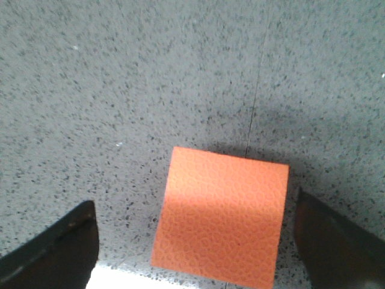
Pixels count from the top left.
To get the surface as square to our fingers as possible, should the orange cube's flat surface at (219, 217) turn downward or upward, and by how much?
turn it downward by 38 deg

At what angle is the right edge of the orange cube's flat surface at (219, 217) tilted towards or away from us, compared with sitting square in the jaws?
towards us by 4 deg

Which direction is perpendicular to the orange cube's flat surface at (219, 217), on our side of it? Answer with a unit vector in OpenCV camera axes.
x=-0.08, y=-0.27, z=-0.96

